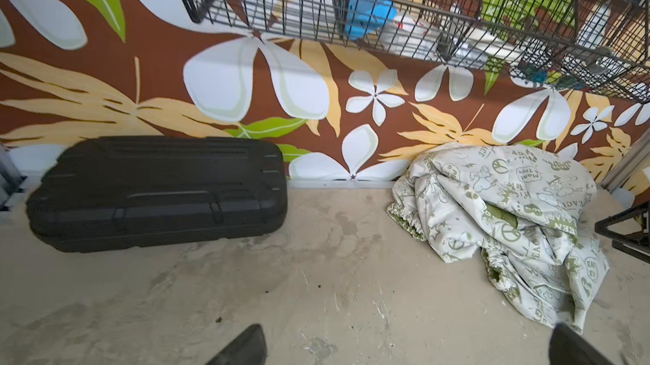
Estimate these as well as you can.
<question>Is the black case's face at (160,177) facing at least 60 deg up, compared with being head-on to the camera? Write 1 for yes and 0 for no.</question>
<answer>0</answer>
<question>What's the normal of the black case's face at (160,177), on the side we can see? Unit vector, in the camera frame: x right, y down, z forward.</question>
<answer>x=0.08, y=-0.71, z=-0.70</answer>
